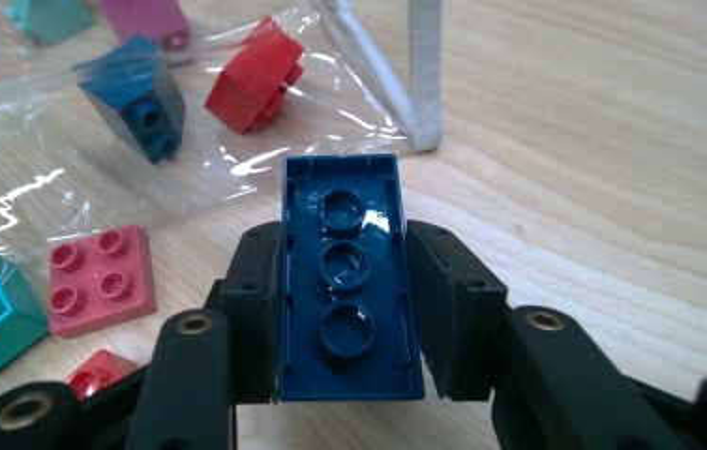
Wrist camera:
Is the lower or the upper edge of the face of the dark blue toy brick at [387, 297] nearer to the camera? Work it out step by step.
Normal (right, down, forward): (0.05, -0.48, -0.87)
Result: Lower.
